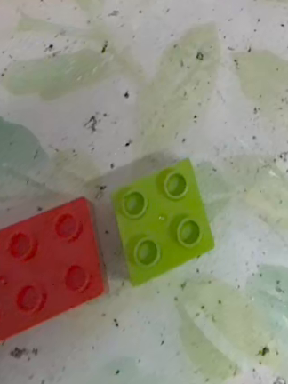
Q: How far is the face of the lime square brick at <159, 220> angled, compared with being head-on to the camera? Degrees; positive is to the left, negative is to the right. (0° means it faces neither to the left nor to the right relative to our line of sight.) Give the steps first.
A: Normal (right, down, forward): (-0.09, -0.05, -0.99)
Result: 4
